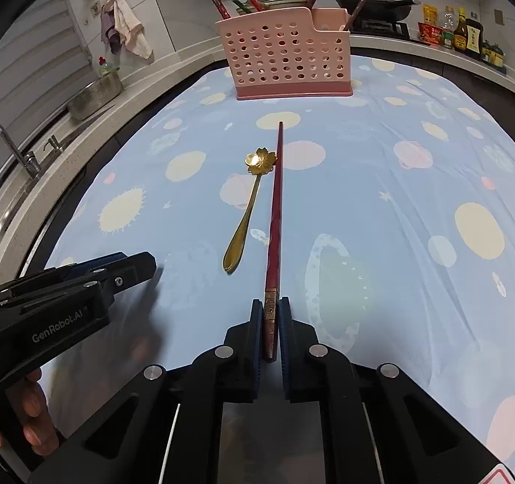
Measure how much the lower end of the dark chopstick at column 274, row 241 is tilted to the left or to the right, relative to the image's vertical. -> 3° left.
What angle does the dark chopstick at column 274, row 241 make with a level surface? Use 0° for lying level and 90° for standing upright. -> 1°.
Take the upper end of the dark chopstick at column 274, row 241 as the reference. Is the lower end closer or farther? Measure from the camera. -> Closer.
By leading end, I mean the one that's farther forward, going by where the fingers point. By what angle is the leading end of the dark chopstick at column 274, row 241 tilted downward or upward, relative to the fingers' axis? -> 42° up.
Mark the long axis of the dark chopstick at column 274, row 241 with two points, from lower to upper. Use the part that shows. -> column 267, row 361 and column 281, row 121
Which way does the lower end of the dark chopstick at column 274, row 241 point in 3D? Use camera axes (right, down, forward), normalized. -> (-0.09, 0.82, -0.57)
